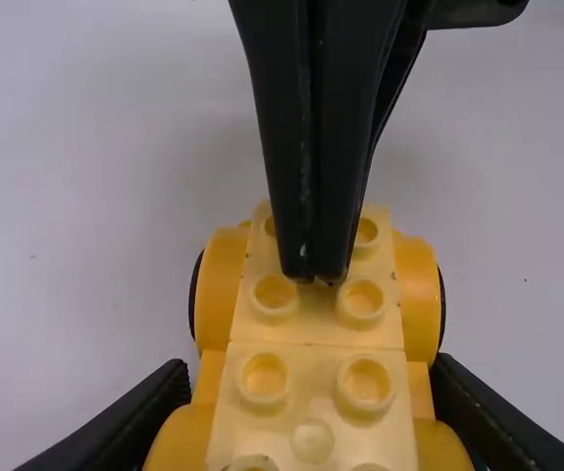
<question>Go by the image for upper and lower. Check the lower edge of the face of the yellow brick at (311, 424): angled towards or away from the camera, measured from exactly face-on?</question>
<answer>Towards.</answer>
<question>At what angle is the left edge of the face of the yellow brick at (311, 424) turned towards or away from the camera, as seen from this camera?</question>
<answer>3° towards.</answer>
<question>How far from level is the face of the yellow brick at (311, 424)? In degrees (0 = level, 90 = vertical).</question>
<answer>1°.</answer>
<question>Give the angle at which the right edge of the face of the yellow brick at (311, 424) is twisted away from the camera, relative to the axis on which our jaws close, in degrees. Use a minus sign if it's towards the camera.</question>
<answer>3</answer>
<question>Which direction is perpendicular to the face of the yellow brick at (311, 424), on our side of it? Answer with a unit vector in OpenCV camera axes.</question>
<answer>(-0.01, -0.63, -0.77)</answer>
